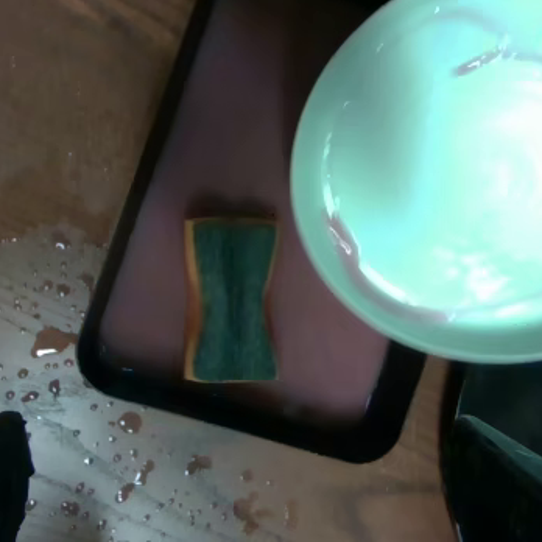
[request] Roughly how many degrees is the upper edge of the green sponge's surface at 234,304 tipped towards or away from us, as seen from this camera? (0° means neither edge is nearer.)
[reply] Towards by 6°.
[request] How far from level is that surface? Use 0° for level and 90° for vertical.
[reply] 2°.
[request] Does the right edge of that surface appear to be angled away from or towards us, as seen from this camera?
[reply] Away.
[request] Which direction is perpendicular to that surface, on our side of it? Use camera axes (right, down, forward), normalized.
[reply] [0.23, 0.04, -0.97]
